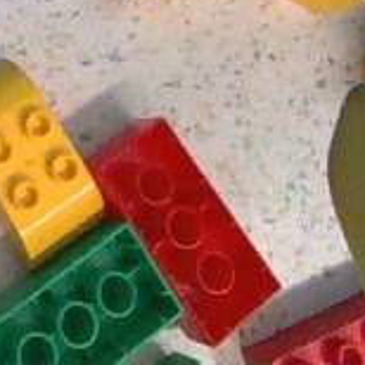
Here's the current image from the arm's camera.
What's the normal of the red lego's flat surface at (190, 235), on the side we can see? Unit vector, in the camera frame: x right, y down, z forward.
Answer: [0.33, 0.02, -0.94]
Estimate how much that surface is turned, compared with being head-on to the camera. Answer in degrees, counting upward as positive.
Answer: -4
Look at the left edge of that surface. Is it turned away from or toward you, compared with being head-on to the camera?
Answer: toward
